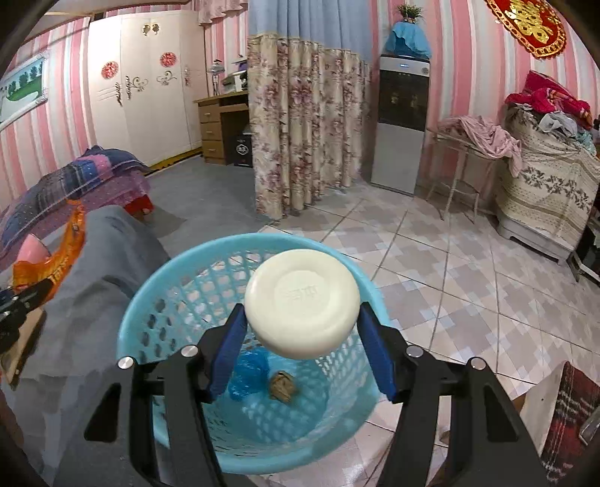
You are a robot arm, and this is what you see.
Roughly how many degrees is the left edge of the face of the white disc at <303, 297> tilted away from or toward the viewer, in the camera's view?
1 degree toward the viewer
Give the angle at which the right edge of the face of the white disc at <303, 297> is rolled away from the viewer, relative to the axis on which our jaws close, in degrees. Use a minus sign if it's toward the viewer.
0
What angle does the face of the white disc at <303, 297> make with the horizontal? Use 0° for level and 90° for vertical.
10 degrees
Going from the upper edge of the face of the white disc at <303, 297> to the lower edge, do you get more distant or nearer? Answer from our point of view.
nearer
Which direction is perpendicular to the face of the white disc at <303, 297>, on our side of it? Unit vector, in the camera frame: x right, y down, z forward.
x=0.00, y=-0.68, z=-0.74
